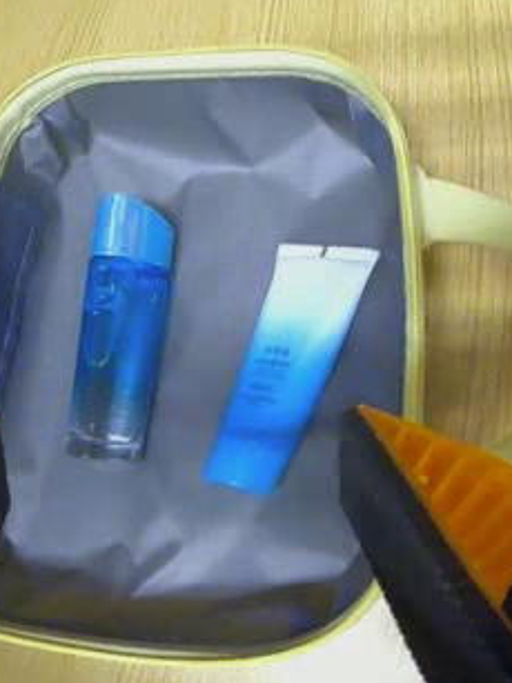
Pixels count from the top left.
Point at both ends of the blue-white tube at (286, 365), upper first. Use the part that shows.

(328, 238) and (238, 489)

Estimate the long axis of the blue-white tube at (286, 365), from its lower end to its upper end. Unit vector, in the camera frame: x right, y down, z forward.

x=0.29, y=-0.94, z=0.16

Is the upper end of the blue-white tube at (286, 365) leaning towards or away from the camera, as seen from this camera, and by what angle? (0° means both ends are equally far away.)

8° away

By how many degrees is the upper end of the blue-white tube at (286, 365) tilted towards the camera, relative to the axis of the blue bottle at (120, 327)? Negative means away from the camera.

-6

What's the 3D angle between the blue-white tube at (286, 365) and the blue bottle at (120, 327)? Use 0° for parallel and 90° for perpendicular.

14°

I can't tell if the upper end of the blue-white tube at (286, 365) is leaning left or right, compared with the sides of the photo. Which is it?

Right

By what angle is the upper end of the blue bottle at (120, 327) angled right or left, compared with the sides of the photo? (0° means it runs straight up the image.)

7° right

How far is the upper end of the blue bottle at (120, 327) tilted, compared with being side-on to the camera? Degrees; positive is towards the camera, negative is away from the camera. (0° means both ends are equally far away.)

-5

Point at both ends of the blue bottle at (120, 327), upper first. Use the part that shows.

(138, 196) and (103, 458)

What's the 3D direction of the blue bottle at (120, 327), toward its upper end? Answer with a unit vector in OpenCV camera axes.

x=0.07, y=-0.99, z=0.07

